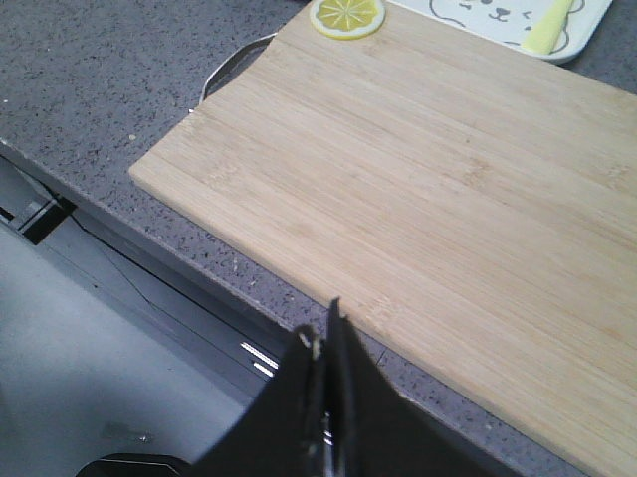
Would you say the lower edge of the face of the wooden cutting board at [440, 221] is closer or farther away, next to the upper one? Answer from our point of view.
Closer
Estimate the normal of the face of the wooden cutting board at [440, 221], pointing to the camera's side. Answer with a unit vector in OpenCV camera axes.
[-0.04, -0.49, -0.87]
